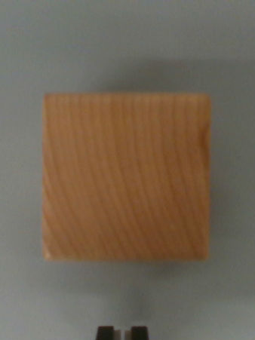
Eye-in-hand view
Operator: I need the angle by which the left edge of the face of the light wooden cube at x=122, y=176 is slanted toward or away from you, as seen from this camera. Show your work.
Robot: Normal (right, down, forward): (0.04, -0.02, -1.00)
Result: 2 degrees toward me
